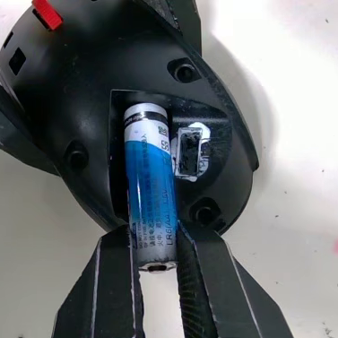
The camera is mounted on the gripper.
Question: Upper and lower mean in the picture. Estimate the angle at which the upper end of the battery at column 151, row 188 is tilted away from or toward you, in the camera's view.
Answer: 21 deg away

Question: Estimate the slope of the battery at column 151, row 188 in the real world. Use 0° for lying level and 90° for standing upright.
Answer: 8 deg

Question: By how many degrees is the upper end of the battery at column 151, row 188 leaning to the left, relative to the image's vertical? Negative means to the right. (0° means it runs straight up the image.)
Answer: 4

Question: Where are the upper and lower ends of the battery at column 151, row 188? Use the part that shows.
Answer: column 144, row 103 and column 157, row 271

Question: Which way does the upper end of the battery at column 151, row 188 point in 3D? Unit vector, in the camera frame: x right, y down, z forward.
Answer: [-0.09, -0.92, 0.38]

